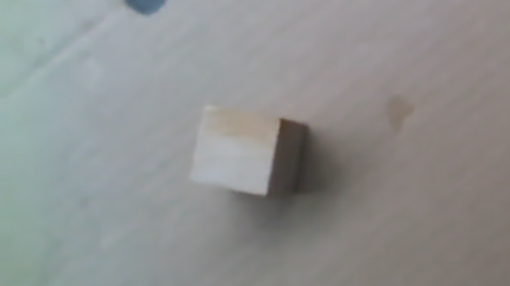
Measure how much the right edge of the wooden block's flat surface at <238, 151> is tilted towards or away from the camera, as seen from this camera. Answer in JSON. {"direction": "towards", "degrees": 24}
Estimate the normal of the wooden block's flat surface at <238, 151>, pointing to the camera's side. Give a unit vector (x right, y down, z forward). [-0.40, -0.07, -0.92]
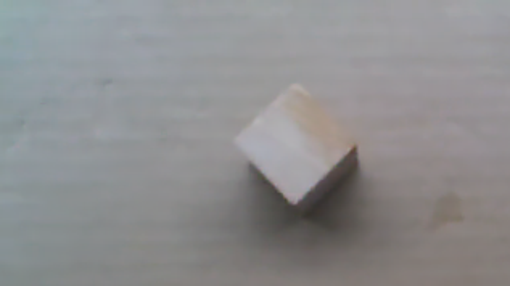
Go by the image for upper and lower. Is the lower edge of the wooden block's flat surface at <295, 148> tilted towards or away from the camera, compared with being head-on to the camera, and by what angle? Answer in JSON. {"direction": "towards", "degrees": 13}
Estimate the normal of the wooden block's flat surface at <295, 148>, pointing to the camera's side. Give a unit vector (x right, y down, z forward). [-0.17, -0.24, -0.96]
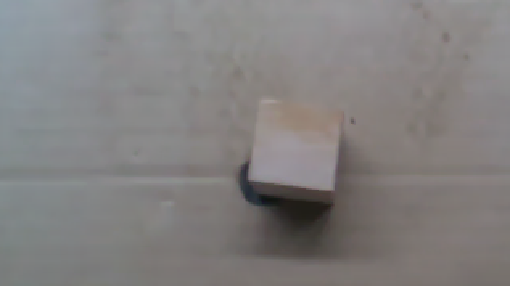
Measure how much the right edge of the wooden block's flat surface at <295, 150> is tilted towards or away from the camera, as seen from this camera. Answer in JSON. {"direction": "towards", "degrees": 3}
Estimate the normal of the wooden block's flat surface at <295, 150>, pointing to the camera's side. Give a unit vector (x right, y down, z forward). [-0.10, -0.31, -0.95]
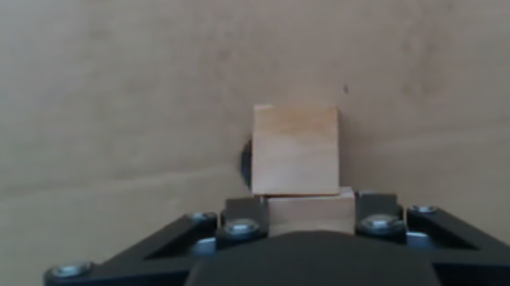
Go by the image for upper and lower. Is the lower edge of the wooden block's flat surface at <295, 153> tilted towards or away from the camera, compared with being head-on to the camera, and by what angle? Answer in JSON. {"direction": "towards", "degrees": 3}
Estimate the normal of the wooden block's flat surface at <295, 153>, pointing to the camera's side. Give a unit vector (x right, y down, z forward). [-0.13, -0.06, -0.99]
